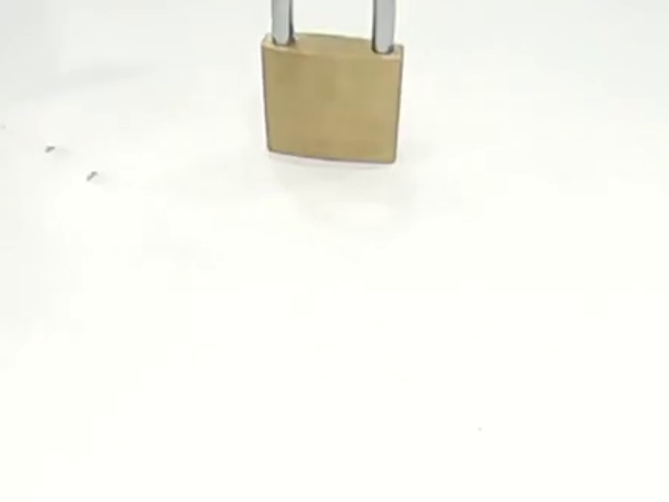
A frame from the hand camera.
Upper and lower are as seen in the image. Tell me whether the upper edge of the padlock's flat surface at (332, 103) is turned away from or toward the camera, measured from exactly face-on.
Toward.
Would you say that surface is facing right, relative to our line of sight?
No.
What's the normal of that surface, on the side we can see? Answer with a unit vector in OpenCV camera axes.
x=-0.18, y=0.43, z=-0.88
